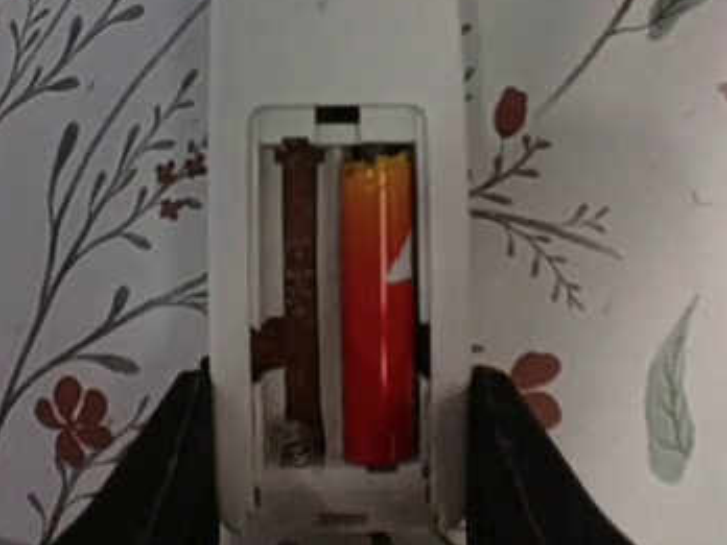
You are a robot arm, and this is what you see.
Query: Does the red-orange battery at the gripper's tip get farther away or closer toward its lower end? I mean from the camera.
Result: Farther away.
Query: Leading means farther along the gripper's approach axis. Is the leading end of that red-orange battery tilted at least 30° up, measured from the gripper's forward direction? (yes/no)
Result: Yes.
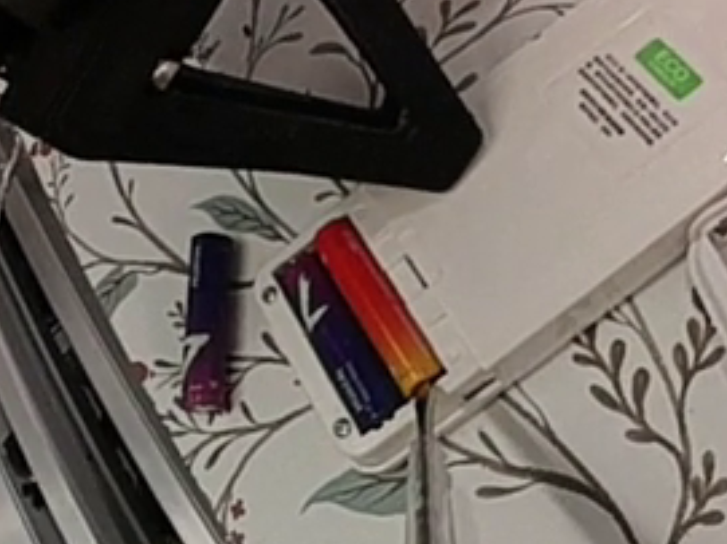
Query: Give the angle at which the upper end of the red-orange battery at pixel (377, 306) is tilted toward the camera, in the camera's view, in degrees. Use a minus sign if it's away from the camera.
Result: -28
